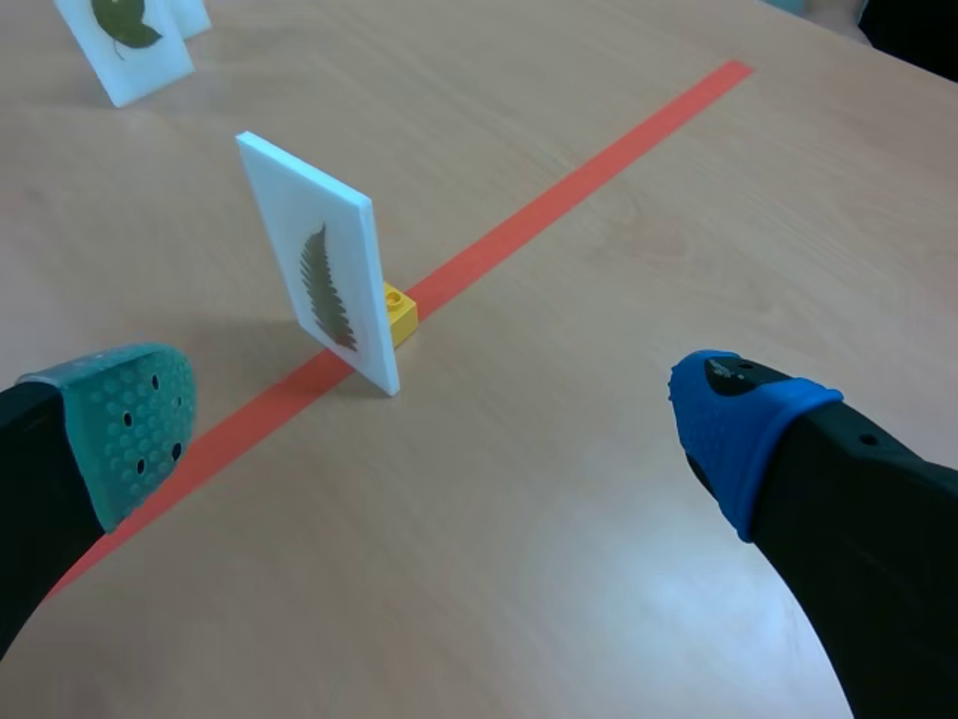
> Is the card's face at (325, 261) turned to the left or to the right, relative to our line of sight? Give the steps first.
Normal (right, down, forward): [-0.62, 0.63, -0.46]
Result: Left.
